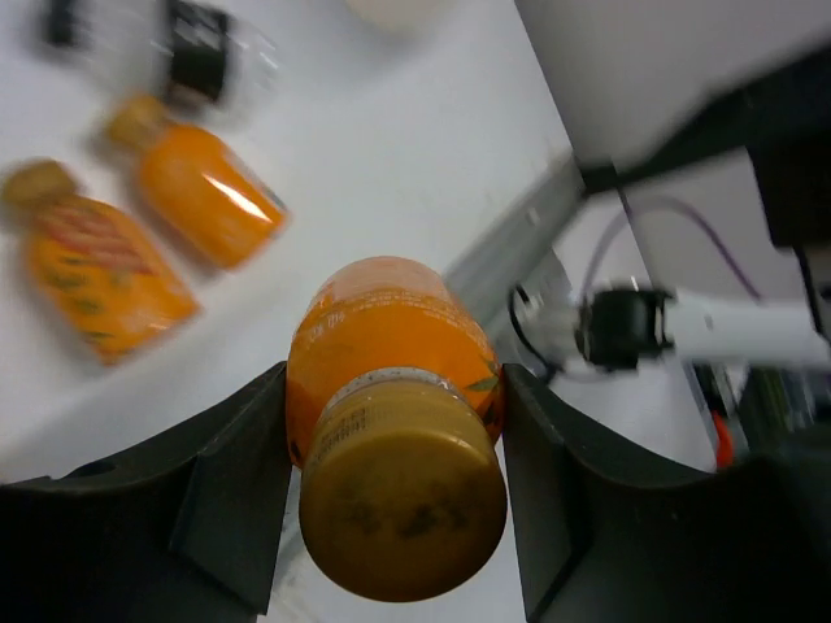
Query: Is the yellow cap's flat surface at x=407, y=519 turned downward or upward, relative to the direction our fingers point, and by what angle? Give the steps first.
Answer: Normal (right, down, forward): x=0.10, y=0.20, z=-0.98
Fingers: x=0.00, y=-0.77, z=0.64
Result: 39° up
